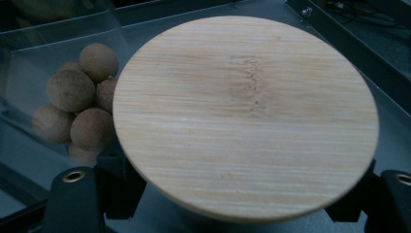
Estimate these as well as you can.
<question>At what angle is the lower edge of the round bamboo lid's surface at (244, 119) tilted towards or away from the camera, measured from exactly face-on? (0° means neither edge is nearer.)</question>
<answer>Towards the camera by 33°.</answer>
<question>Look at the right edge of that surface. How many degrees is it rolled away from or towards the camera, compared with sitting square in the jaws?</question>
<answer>Away from the camera by 1°.</answer>
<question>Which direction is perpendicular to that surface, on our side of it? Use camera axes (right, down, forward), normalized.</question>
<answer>x=0.03, y=-0.55, z=-0.83</answer>
